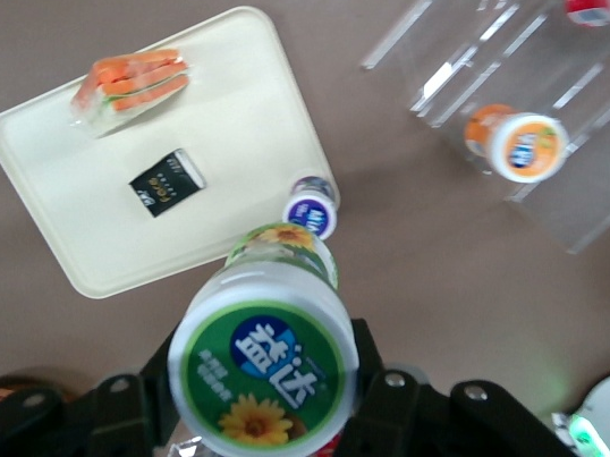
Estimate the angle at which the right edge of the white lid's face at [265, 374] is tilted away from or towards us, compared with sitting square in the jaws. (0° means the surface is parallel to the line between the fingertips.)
2° towards us
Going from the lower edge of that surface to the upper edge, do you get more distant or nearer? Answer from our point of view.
nearer
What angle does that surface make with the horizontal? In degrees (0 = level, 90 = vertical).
9°
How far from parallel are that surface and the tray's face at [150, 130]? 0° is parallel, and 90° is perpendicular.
10°
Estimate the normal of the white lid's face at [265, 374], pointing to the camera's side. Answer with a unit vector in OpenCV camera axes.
(-0.03, 0.22, -0.97)
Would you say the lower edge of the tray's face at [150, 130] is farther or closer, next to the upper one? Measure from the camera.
farther
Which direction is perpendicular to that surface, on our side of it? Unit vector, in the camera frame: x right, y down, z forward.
(-0.06, 0.38, -0.92)
